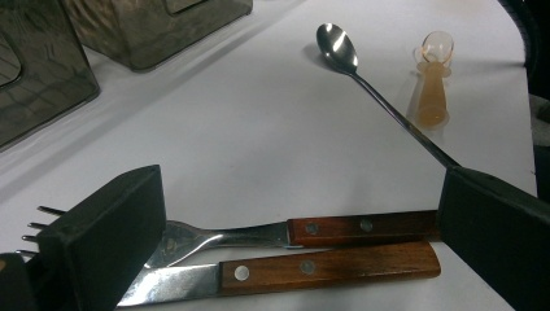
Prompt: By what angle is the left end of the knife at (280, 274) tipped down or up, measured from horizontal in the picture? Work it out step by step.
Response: Ends: left (120, 288); right (437, 258)
Result: Down by 5 degrees.

